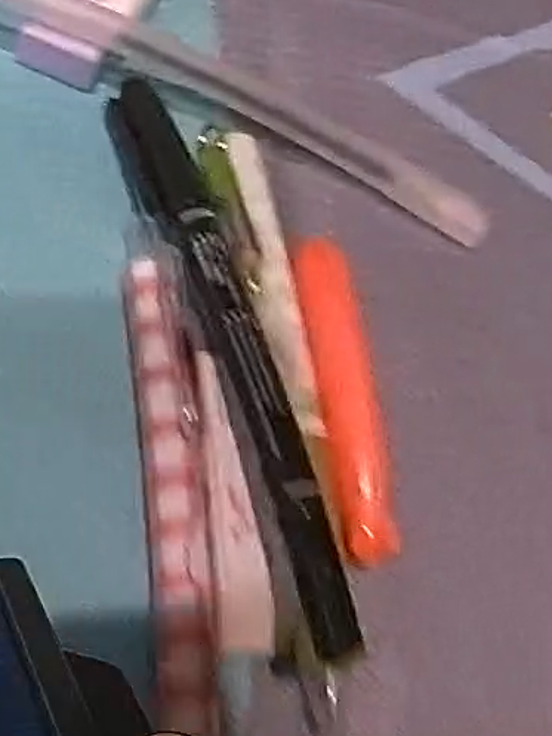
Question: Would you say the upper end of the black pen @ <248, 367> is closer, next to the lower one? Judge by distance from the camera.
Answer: no

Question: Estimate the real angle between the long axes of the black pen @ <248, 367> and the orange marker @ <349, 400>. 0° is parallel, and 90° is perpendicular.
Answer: 14°

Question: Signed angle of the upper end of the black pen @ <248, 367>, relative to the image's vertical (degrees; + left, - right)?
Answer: 22

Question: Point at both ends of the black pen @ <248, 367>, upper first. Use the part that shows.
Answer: <120, 85> and <347, 659>

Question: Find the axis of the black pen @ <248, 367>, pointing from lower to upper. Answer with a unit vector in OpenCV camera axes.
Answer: x=-0.34, y=-0.79, z=0.51

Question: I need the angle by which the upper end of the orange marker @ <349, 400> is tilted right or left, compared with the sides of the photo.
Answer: 10° left

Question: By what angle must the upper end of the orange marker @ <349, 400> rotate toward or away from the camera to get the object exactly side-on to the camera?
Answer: turn it 22° toward the camera

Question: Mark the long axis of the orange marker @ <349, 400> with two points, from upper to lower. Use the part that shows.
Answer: <314, 237> and <373, 565>

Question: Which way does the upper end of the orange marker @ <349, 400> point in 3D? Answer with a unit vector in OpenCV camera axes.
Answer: x=-0.16, y=-0.90, z=0.40

